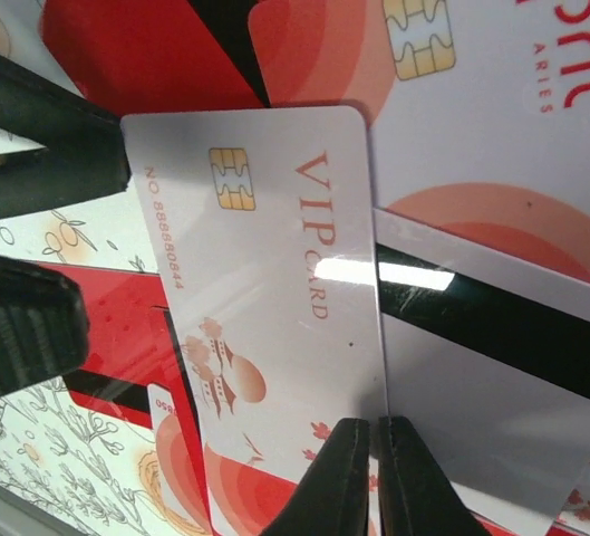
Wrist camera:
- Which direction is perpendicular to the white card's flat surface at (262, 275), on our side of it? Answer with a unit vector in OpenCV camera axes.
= x=-0.58, y=0.39, z=-0.72
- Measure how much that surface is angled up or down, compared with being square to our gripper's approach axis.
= 0 degrees
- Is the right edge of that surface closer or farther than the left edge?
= Closer
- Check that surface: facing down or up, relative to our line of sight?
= Down
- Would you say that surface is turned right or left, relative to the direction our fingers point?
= Left
